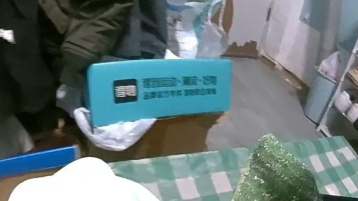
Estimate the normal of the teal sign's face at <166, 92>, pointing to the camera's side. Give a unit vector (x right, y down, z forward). x=0.45, y=0.21, z=-0.87
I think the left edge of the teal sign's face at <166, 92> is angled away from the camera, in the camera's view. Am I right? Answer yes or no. No
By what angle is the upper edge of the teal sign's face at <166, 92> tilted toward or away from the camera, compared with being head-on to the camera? 11° toward
